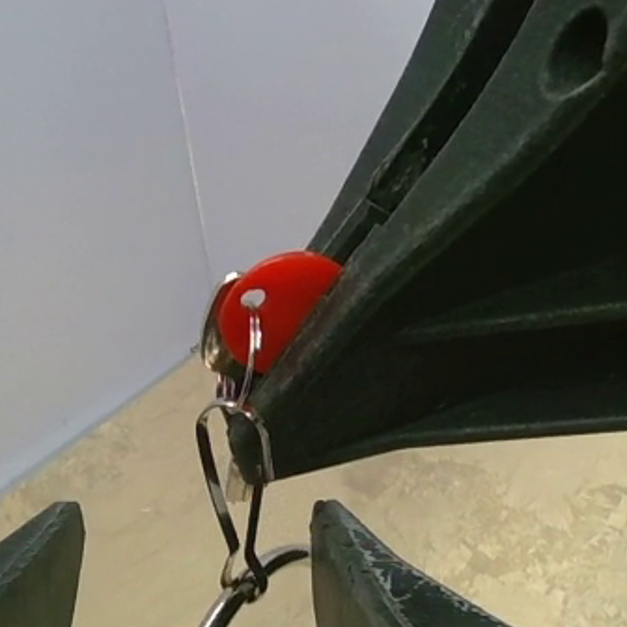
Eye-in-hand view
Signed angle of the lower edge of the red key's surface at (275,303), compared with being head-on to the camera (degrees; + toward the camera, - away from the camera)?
-31
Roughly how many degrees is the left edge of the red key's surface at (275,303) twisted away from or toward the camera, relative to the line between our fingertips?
11 degrees toward
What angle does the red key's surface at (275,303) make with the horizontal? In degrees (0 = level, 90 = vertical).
82 degrees
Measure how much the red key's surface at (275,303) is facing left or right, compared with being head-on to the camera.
16 degrees right
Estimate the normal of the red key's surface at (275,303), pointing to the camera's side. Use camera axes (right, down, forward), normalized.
[0.28, 0.52, -0.81]
